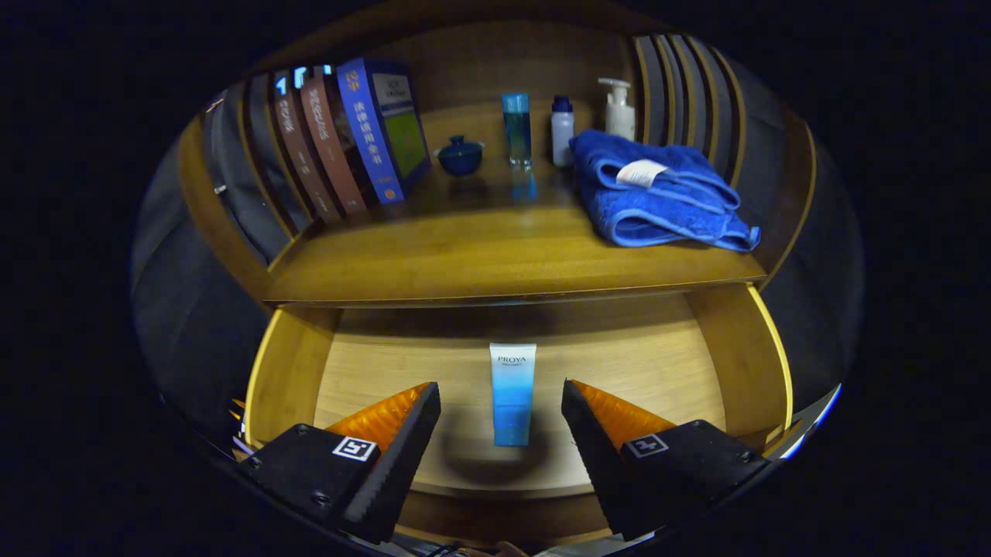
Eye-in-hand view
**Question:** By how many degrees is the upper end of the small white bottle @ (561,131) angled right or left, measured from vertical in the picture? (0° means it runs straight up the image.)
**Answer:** 4 degrees right

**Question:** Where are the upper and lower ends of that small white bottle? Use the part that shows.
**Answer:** (563,96) and (558,167)

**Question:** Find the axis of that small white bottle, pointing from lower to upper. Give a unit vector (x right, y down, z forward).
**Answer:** x=-0.01, y=-0.75, z=-0.66

